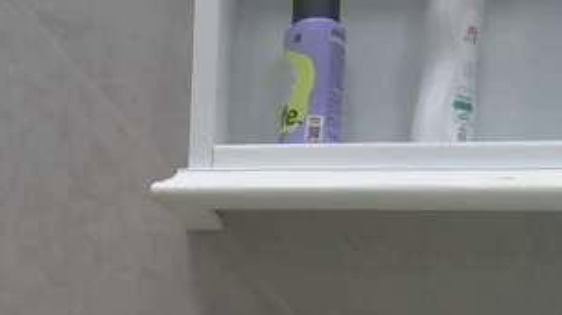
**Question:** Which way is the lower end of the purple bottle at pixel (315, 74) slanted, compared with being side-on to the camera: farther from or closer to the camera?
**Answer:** Closer.

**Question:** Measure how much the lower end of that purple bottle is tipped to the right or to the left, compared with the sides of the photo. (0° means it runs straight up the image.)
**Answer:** Left by 4 deg.

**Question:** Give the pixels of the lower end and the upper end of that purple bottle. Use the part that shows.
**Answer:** (310, 143) and (321, 0)

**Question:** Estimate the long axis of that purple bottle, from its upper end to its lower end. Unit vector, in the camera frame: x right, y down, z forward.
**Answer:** (-0.05, 0.96, -0.29)

